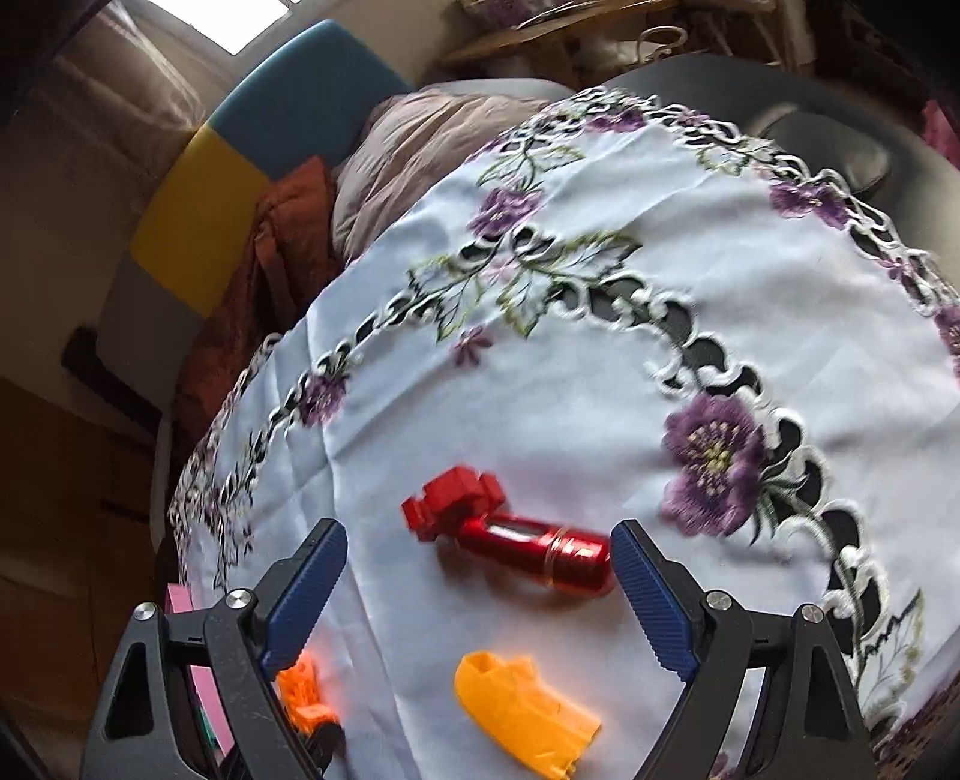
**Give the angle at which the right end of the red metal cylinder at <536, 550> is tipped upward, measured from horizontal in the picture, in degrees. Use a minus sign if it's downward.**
-16

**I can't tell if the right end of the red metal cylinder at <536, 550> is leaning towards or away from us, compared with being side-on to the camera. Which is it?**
towards

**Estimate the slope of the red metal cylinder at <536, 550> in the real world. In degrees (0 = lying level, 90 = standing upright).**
4°

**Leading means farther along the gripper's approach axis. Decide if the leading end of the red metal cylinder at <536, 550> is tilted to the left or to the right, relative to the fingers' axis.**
left

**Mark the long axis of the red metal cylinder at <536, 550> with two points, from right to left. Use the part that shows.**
<617, 572> and <455, 525>

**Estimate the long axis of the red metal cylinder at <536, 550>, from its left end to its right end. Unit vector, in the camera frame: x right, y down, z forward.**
x=0.79, y=0.03, z=-0.62

